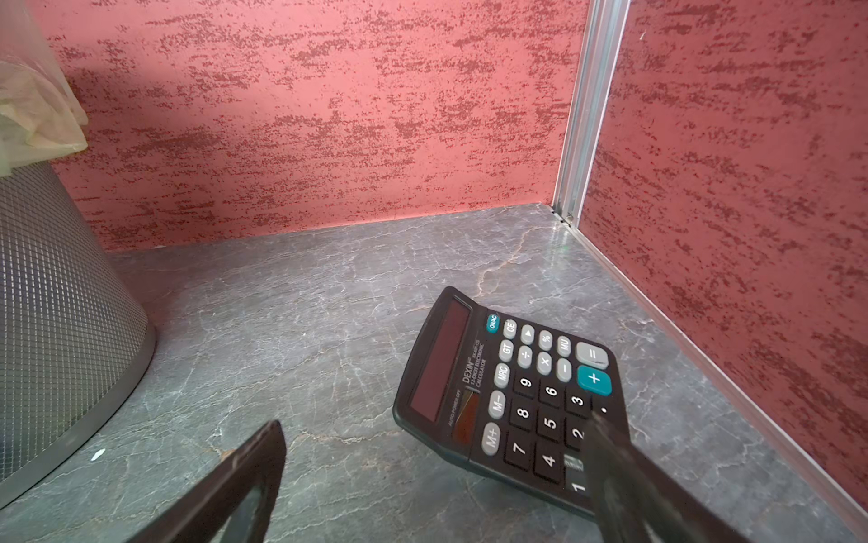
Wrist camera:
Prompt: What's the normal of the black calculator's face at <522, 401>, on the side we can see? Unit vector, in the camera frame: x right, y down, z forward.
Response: [0.07, -0.76, -0.64]

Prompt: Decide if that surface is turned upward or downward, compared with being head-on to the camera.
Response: up

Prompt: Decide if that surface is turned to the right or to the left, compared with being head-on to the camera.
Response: right

